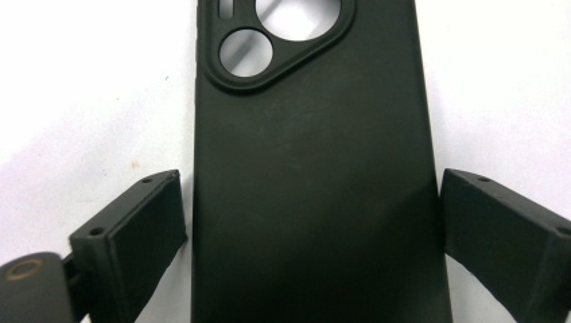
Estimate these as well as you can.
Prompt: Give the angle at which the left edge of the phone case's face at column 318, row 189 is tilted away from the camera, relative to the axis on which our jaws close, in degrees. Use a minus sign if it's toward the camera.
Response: 1

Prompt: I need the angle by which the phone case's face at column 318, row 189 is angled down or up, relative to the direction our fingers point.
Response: Up by 25 degrees

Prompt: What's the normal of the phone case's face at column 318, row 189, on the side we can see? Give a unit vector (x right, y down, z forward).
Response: (-0.01, -0.13, -0.99)

